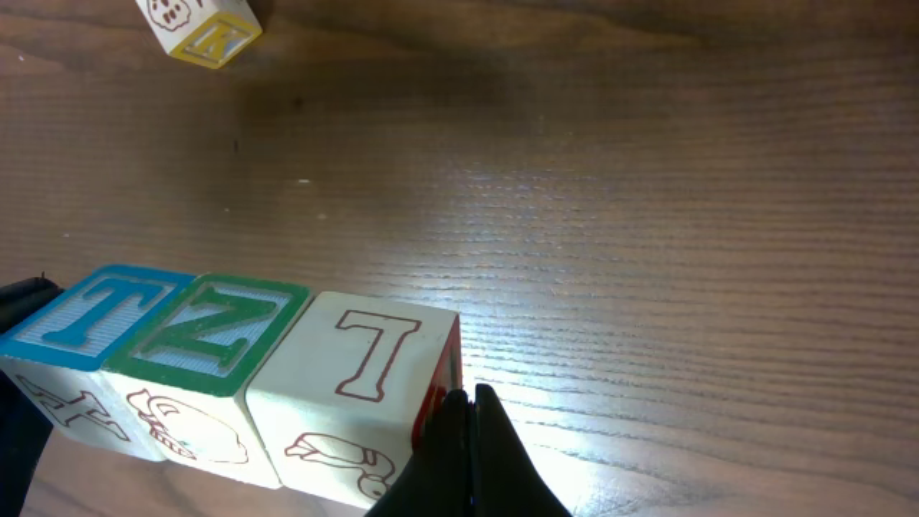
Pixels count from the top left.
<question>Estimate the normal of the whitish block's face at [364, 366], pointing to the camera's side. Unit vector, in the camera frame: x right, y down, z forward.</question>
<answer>x=0.00, y=-0.78, z=-0.62</answer>
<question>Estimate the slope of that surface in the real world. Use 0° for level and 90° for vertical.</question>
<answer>62 degrees</answer>
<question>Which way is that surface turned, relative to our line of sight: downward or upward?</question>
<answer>upward</answer>
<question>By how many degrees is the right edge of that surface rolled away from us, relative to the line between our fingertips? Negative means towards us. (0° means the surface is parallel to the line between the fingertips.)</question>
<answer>0</answer>
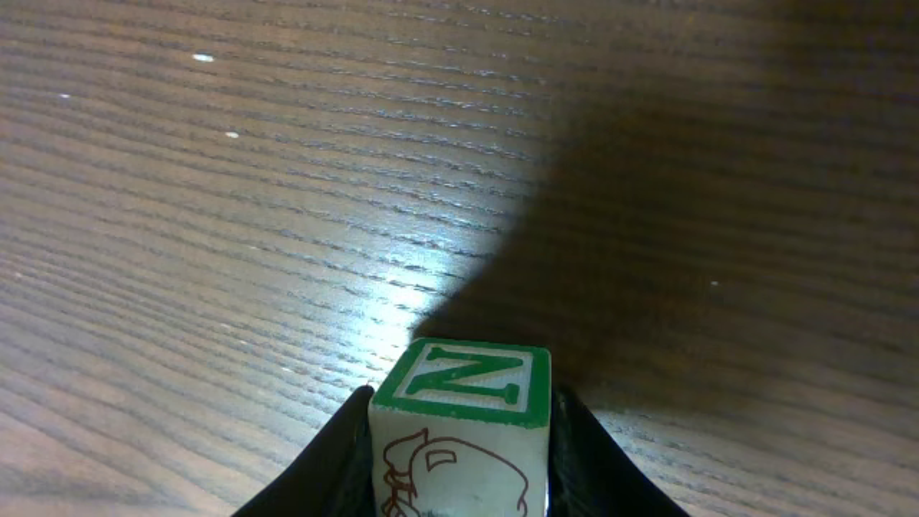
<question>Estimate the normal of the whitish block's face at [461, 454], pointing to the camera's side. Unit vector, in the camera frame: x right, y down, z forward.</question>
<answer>x=-0.20, y=0.21, z=-0.96</answer>
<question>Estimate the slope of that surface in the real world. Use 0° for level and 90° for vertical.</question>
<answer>4 degrees</answer>
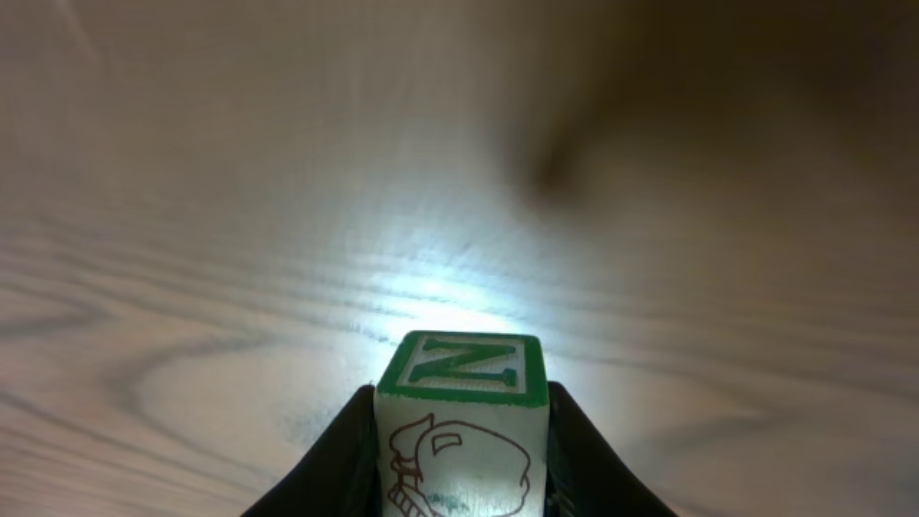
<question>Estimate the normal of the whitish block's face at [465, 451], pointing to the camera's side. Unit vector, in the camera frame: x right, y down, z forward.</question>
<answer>x=-0.06, y=0.14, z=-0.99</answer>
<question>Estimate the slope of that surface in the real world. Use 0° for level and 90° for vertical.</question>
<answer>12 degrees</answer>
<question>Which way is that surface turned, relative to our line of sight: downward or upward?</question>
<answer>downward</answer>
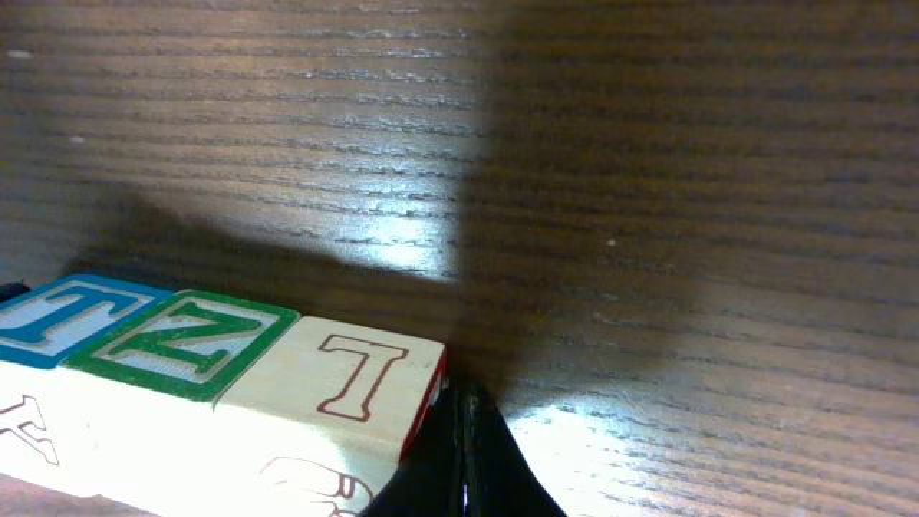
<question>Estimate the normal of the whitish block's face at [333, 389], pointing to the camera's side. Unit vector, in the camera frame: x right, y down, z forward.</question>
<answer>x=0.12, y=-0.89, z=-0.44</answer>
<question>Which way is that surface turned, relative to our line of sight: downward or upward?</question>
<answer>upward</answer>
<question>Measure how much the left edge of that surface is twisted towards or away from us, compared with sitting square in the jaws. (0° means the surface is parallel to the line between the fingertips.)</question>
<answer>towards us by 6 degrees</answer>
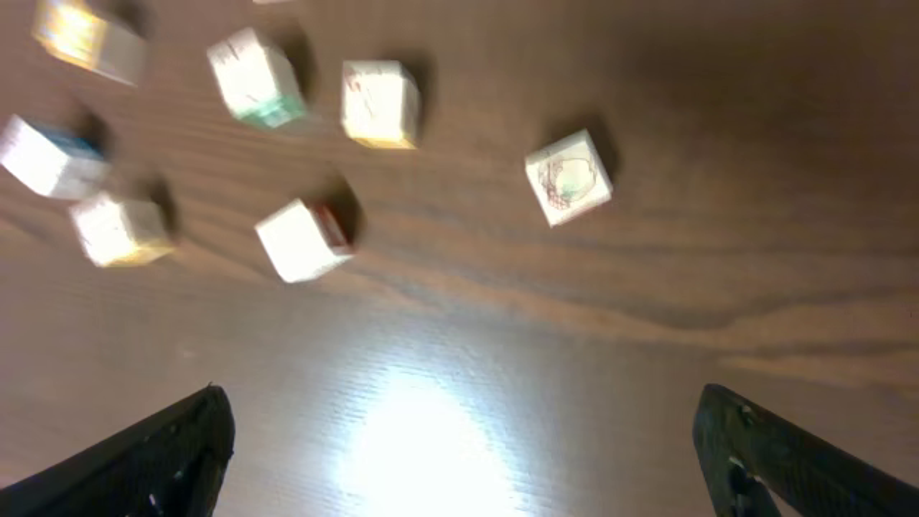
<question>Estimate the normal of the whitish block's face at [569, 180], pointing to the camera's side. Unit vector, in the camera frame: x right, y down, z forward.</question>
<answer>x=-0.22, y=0.09, z=-0.97</answer>
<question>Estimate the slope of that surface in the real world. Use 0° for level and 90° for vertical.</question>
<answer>3 degrees</answer>
